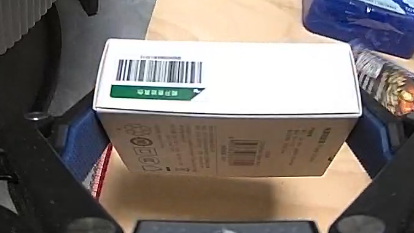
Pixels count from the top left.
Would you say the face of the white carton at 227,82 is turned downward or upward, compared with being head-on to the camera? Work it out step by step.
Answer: Normal (right, down, forward): x=-0.02, y=-0.42, z=-0.91
Result: up
